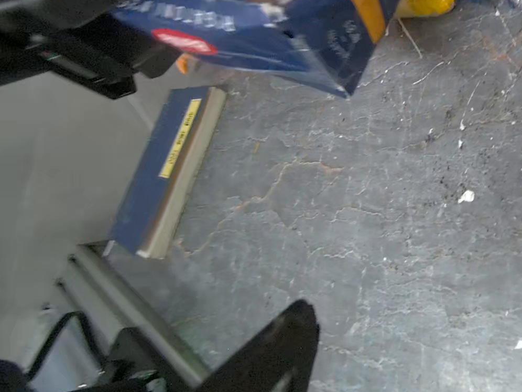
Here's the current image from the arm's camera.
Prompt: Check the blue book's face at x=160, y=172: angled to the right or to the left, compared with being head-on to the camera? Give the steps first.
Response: Normal (right, down, forward): x=-0.82, y=-0.20, z=-0.53
Result: left

